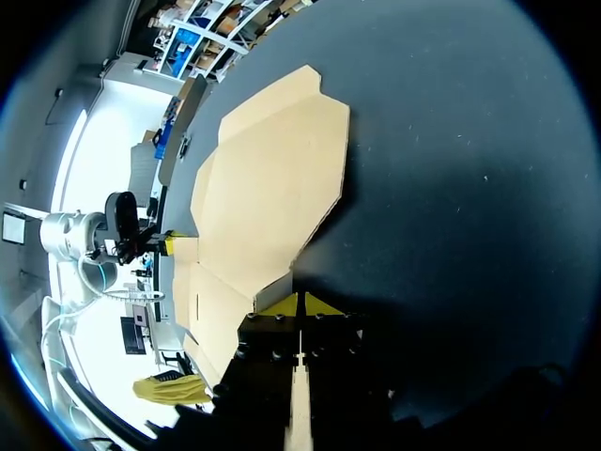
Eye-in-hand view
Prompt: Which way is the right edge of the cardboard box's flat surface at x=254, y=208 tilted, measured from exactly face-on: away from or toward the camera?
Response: toward

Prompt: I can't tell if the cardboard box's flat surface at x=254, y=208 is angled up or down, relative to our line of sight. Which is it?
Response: up

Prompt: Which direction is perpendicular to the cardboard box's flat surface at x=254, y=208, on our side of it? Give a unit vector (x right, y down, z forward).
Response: [-0.68, -0.13, -0.72]

